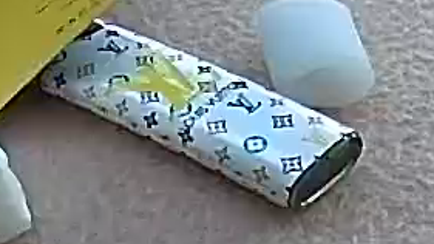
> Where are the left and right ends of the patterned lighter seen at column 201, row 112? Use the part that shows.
column 56, row 46 and column 342, row 186
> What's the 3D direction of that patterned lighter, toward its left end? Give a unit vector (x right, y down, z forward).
(-0.74, -0.39, 0.55)
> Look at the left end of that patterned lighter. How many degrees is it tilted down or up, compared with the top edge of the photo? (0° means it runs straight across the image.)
26° up
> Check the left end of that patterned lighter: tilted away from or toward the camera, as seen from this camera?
away
